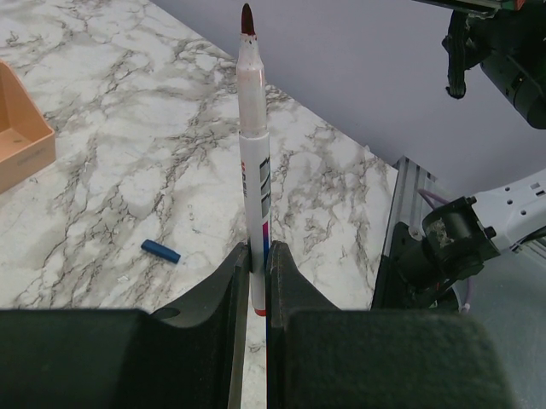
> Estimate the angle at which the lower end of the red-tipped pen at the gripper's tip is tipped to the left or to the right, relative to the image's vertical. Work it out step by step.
Ends: lower column 262, row 316; upper column 247, row 3
Result: 3° right
